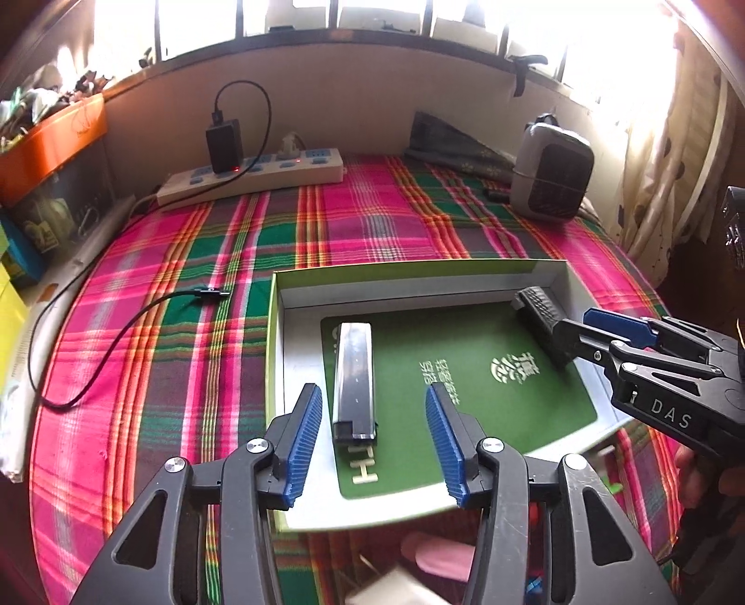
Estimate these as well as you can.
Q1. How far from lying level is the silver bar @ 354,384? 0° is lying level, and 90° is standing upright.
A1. 2°

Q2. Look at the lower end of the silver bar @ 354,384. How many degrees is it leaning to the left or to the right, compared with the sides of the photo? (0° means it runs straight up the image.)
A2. left by 2°

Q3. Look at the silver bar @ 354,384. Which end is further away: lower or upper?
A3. upper

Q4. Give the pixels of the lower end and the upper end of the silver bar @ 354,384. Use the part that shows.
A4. 352,445 and 357,322

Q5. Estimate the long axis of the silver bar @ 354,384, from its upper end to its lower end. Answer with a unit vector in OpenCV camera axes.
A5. (0.00, 0.72, -0.69)

